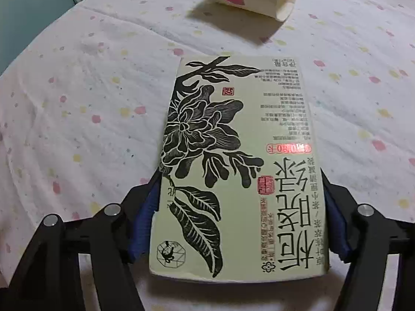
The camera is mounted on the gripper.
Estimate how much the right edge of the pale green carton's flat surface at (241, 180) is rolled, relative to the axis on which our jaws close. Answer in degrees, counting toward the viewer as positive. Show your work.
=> Normal (right, down, forward): x=-0.13, y=-0.40, z=-0.91
Line between the fingertips: x=0.99, y=0.02, z=-0.13
Result: 1
